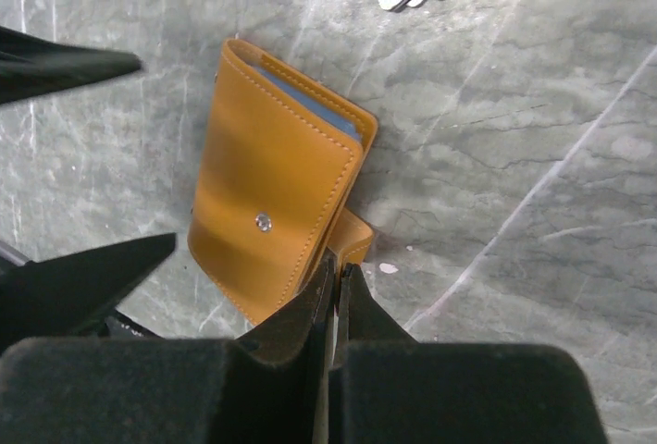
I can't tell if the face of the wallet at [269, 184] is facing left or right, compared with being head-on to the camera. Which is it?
left
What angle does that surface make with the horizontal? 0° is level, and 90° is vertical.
6°
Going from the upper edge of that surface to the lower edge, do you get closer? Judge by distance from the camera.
no
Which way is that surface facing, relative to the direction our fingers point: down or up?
up
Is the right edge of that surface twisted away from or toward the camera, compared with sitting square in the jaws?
toward the camera
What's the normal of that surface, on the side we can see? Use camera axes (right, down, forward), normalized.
(-0.57, 0.27, -0.77)
